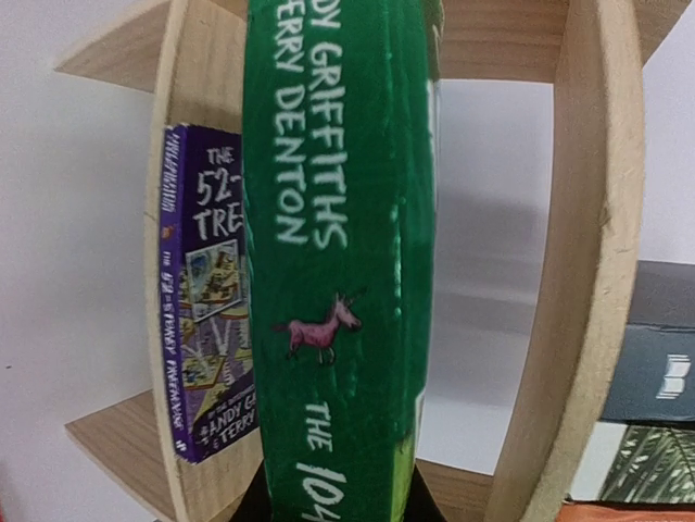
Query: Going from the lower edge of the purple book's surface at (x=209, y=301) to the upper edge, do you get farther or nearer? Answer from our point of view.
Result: nearer
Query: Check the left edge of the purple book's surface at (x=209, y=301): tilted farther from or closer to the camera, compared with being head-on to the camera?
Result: closer
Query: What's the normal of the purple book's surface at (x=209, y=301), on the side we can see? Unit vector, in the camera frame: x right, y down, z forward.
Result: (0.89, 0.13, -0.44)
